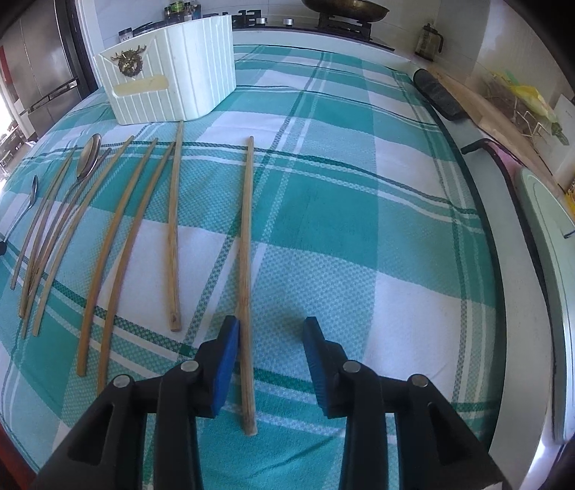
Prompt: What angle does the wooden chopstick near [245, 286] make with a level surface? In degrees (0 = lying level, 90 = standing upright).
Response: 0 degrees.

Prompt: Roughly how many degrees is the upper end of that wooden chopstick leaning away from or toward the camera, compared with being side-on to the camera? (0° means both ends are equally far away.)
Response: 33 degrees away from the camera.

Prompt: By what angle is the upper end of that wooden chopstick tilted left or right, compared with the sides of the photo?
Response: 0 degrees.

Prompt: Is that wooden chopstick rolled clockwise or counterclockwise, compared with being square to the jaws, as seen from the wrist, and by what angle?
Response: 3 degrees counterclockwise.

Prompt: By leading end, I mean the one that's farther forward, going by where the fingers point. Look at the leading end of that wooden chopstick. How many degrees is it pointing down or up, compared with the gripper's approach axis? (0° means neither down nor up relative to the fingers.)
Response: 48 degrees up.

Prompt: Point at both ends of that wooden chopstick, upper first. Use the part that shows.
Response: [249, 136] and [248, 435]

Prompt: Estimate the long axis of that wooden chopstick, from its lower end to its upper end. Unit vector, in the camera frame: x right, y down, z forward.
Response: [-0.07, -0.86, 0.51]

